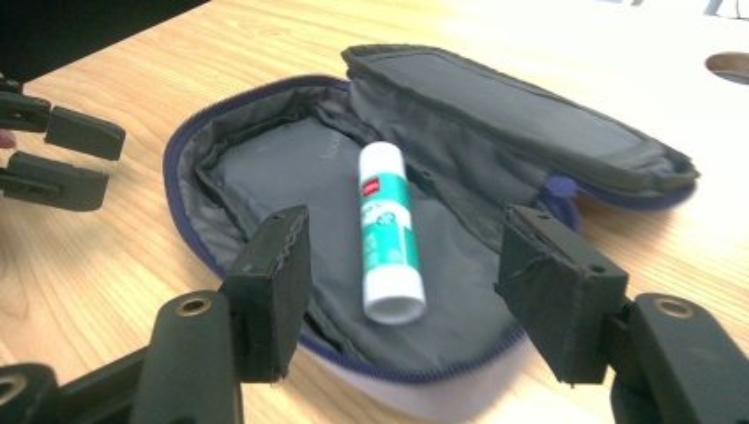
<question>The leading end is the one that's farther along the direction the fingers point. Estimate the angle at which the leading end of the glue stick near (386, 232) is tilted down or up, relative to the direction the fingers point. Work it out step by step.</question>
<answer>Ends: upper (376, 142); lower (397, 324)
Axis, lower to upper (right, down, forward): [-0.07, -0.75, 0.66]
Fingers: [-0.01, -0.31, 0.95]
Result: 31 deg up</answer>
